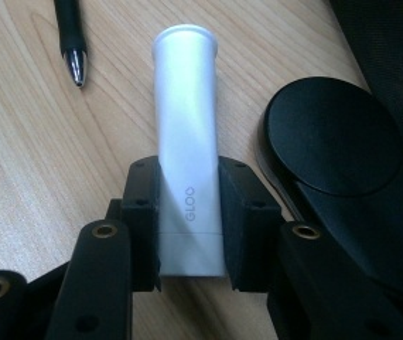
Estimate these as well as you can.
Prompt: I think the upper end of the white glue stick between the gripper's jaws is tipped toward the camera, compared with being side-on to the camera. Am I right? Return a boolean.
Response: False

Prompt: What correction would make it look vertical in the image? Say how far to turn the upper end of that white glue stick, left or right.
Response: Turn it right by 2°

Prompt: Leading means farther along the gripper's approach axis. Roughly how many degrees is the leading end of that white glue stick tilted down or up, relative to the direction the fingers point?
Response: Up by 61°

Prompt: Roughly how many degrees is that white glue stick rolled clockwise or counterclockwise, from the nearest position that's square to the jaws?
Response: Counterclockwise by 1°

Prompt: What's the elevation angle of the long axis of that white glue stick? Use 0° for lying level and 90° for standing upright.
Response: 13°

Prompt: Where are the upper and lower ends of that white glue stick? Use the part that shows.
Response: (x=184, y=24) and (x=191, y=275)

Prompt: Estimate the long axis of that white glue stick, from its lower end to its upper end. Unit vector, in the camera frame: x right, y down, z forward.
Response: [-0.03, -0.98, 0.18]

